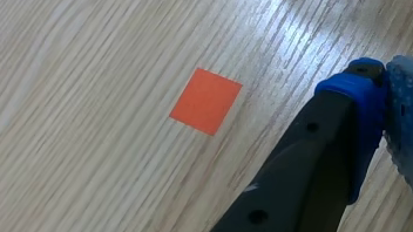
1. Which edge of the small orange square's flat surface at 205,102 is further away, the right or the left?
Left
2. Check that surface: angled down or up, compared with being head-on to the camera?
Up
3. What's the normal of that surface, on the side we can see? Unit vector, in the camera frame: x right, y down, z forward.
x=-0.47, y=-0.26, z=-0.85
